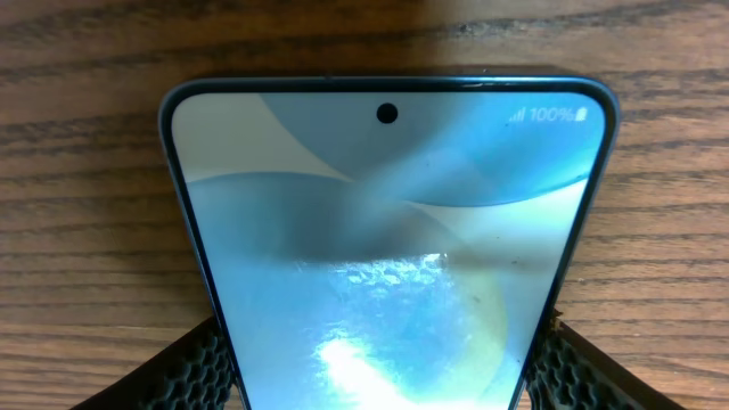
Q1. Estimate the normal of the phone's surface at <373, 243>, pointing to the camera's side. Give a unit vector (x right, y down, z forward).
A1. [-0.01, 0.46, -0.89]

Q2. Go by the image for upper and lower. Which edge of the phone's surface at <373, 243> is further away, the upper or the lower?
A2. the lower edge

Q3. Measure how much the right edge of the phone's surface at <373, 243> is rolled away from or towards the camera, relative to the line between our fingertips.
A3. 0 degrees

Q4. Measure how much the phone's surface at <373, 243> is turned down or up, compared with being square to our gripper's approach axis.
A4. 1 degree down

